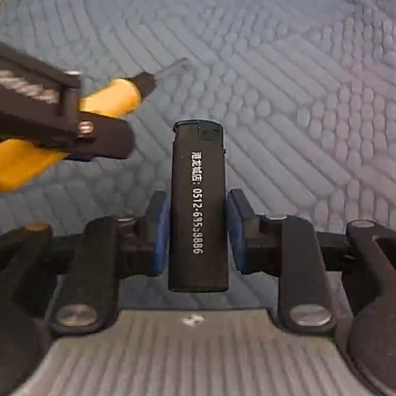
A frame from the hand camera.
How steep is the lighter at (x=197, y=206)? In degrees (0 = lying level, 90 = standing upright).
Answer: 5°.
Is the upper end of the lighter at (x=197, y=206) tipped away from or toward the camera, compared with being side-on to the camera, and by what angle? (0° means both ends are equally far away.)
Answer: Away by 18°.
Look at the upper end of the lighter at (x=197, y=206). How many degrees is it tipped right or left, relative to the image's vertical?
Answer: Right by 2°.
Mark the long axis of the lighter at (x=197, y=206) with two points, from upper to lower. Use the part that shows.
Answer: (x=200, y=119) and (x=194, y=293)
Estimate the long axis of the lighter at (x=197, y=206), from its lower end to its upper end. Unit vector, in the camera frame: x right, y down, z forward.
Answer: [0.03, -0.95, 0.32]
